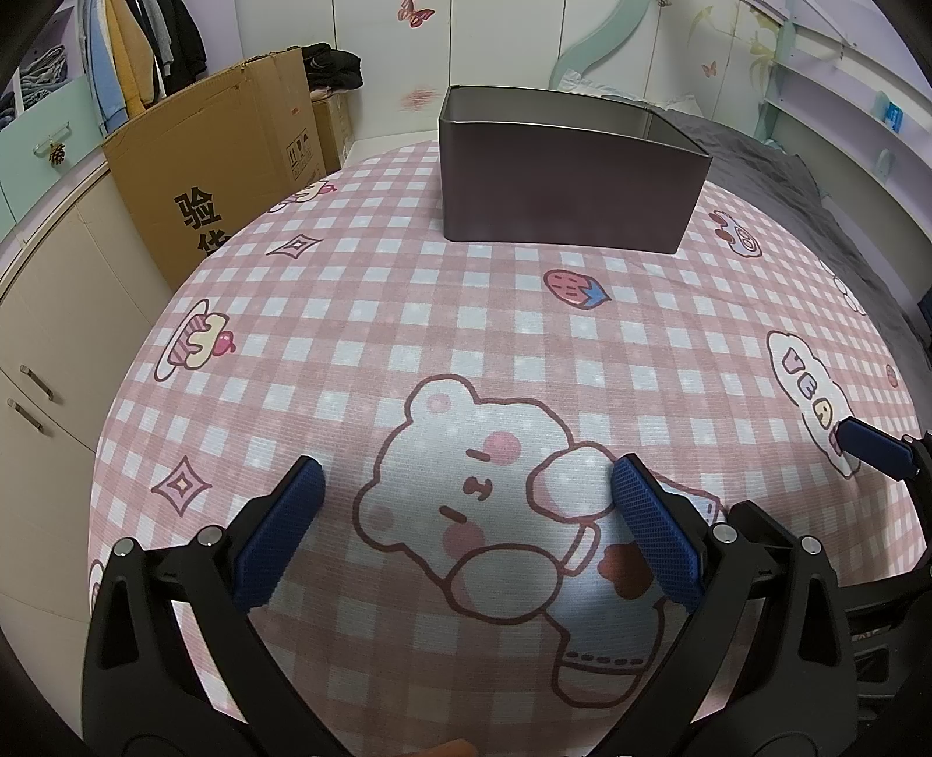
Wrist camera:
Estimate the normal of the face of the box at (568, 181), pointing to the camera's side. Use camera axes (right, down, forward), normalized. (0.01, 0.85, -0.53)
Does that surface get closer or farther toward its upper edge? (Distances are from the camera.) closer
